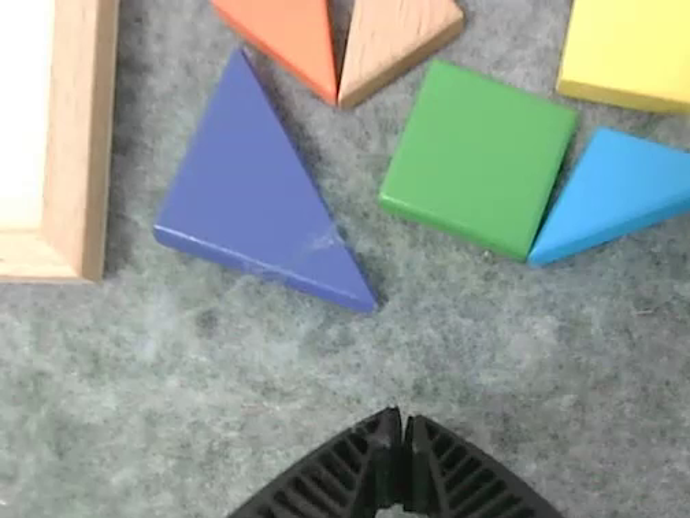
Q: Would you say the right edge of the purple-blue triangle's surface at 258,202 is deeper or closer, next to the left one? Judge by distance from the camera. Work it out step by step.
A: Normal (right, down, forward): (-0.07, -0.24, -0.97)
Result: closer
